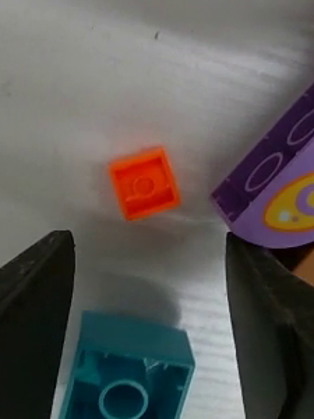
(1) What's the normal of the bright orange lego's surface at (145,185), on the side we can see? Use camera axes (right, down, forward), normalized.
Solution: (0.04, 0.22, -0.97)
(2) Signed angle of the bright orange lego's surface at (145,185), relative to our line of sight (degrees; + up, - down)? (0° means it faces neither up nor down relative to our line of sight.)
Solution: -10
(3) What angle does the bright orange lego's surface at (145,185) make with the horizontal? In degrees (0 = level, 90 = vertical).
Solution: 3°
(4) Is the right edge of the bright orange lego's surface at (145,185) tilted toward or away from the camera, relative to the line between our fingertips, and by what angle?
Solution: 3° away from the camera
